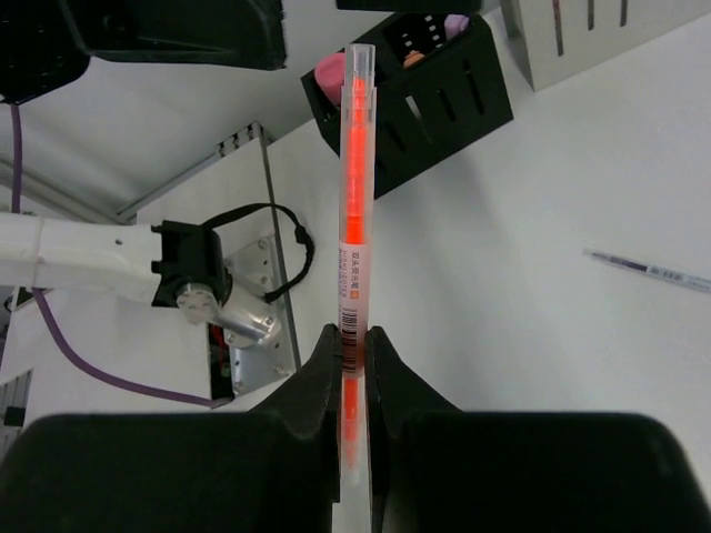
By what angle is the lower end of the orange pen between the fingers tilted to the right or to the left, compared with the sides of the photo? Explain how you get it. Ends: lower (351, 469); upper (359, 44)
Result: 1° left
